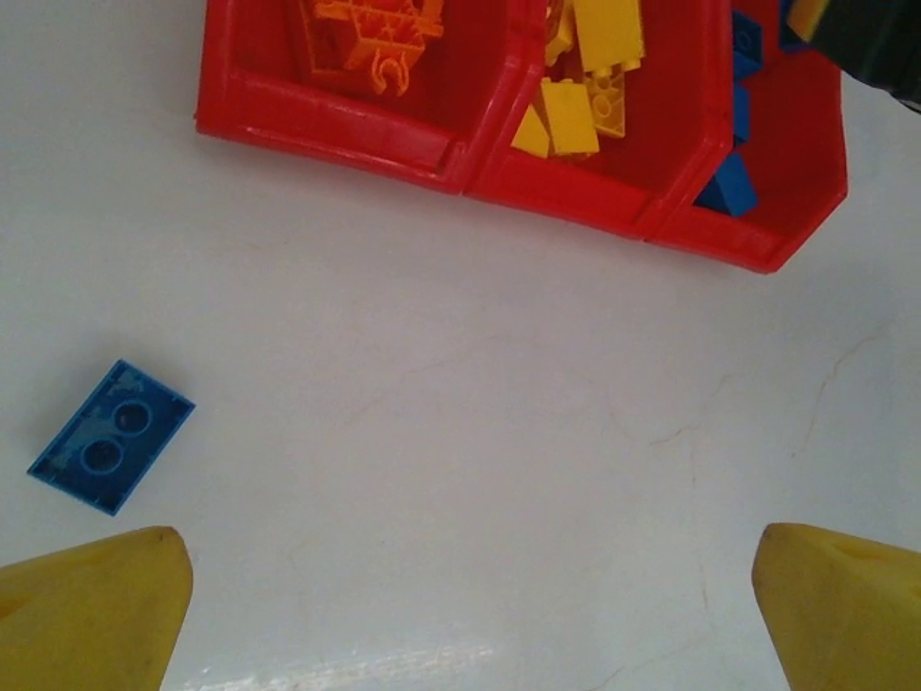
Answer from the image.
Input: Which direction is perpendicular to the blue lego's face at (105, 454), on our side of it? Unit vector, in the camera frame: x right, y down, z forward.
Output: x=0.45, y=-0.12, z=-0.89
